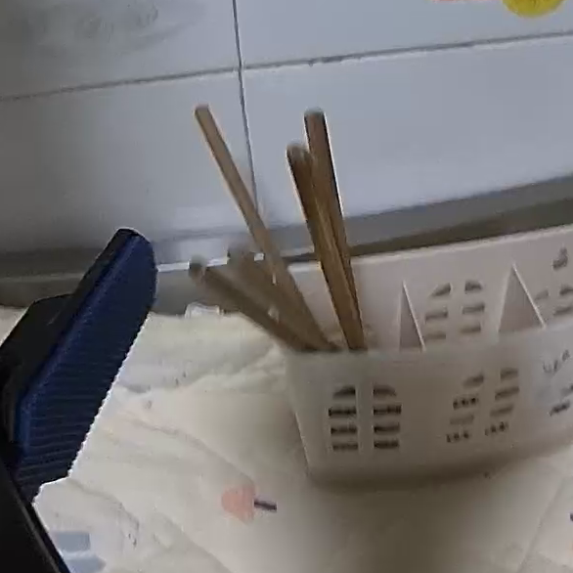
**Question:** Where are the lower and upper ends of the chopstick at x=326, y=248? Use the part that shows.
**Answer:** x=359, y=351 and x=295, y=143

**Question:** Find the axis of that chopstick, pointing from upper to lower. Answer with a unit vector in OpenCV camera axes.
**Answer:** (0.25, 0.65, 0.72)

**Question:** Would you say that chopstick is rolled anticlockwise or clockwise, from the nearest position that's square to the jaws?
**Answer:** Anticlockwise

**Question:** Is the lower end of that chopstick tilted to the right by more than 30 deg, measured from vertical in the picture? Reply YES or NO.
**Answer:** NO

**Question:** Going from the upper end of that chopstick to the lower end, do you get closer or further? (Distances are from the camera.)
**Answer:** Further

